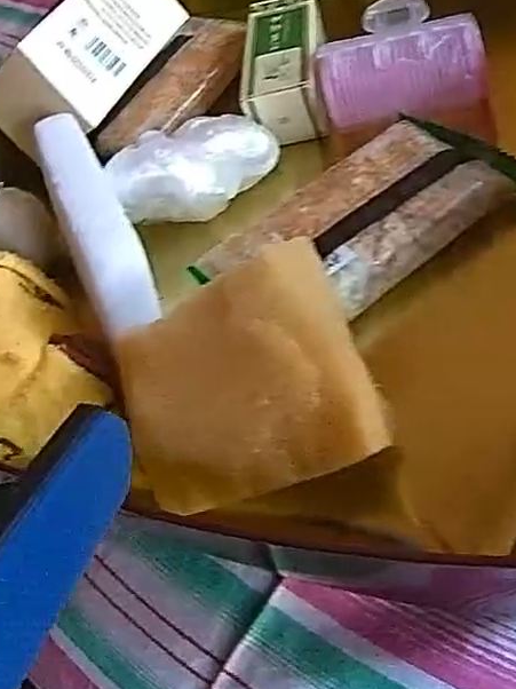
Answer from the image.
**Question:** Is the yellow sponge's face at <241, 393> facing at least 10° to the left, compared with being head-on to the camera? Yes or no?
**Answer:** Yes.

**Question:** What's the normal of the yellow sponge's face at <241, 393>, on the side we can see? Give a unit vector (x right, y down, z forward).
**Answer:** (-0.40, 0.11, -0.91)

